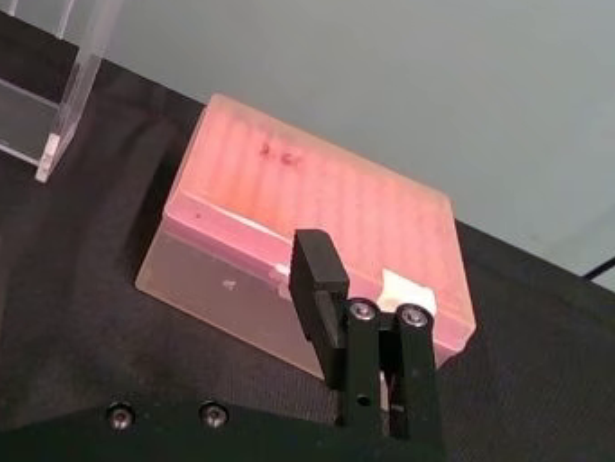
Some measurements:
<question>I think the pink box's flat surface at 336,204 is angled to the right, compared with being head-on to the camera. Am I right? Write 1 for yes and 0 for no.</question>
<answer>1</answer>
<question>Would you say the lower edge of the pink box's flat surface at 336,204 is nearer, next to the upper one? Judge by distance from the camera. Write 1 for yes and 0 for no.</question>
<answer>1</answer>
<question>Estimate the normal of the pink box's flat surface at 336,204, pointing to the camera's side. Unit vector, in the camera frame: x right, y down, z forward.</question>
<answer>[0.42, -0.65, -0.63]</answer>
